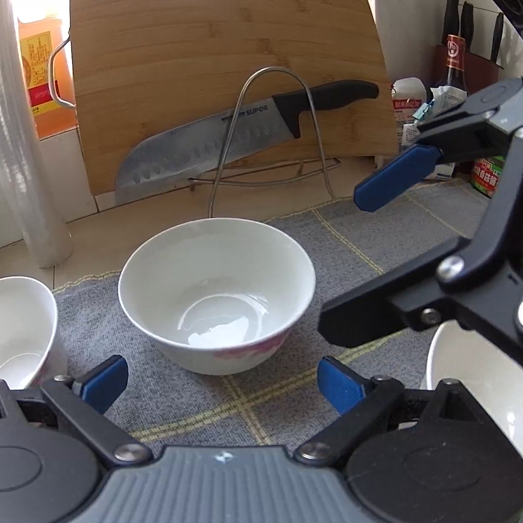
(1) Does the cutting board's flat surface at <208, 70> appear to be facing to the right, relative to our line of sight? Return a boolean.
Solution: True
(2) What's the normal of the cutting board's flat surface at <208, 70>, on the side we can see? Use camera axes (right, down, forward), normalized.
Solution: x=0.37, y=0.24, z=-0.90
